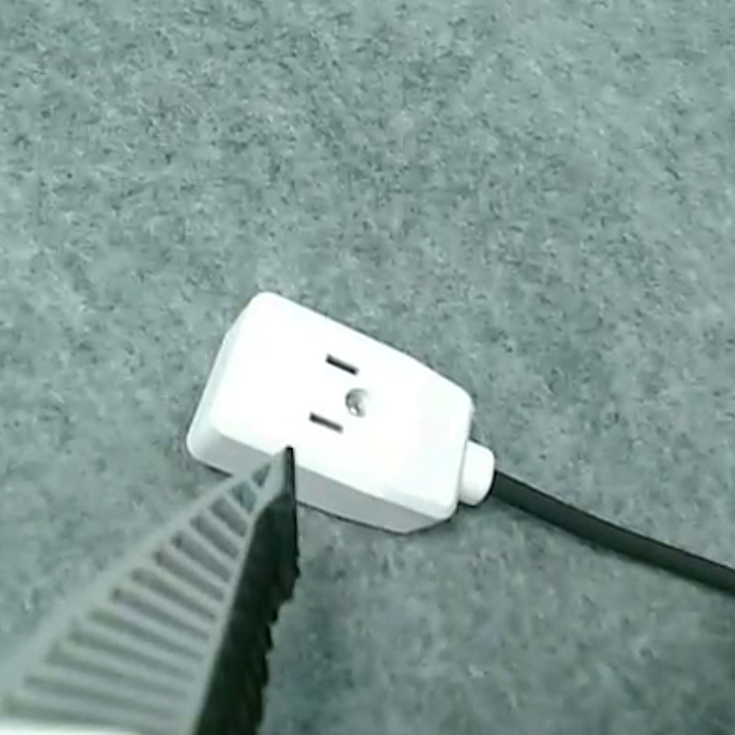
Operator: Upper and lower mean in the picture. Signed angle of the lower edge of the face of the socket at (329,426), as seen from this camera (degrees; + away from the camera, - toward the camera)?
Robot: -19
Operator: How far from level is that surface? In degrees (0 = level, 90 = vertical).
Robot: 3 degrees
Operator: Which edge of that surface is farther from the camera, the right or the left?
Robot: right
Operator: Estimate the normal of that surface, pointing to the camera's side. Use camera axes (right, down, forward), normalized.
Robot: x=0.34, y=-0.37, z=-0.87
